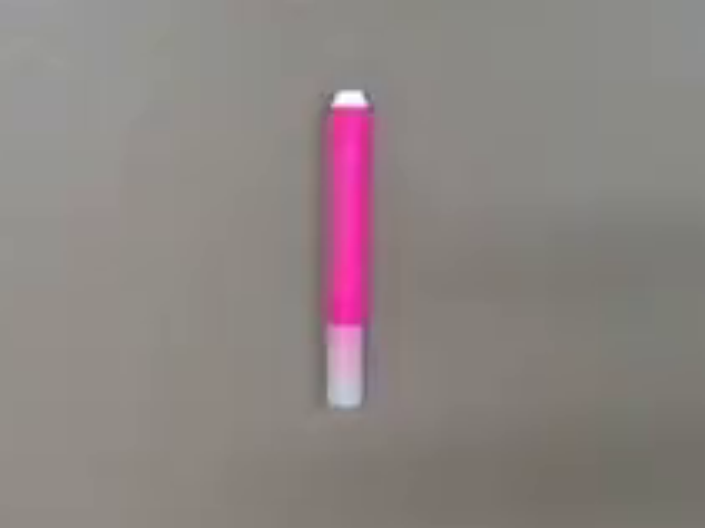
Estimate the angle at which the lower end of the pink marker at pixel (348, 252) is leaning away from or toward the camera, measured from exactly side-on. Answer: 6° away
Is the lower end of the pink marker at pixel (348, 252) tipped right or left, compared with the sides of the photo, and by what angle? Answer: 1° left
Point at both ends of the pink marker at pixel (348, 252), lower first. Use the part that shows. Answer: (346, 409) and (350, 91)
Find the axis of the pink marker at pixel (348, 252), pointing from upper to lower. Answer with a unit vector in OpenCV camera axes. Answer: x=-0.01, y=0.99, z=0.11
